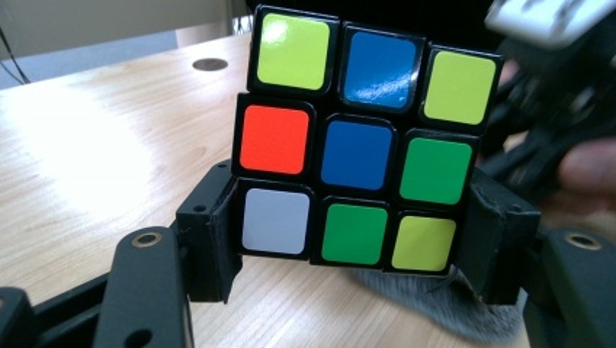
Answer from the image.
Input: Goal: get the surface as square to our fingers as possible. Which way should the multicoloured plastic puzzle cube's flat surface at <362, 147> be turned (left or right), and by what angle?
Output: 0°
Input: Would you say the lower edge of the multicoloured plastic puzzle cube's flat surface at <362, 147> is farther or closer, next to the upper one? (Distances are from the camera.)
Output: Farther
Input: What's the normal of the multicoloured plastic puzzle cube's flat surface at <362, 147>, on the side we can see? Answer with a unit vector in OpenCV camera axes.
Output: (0.01, 0.23, -0.97)
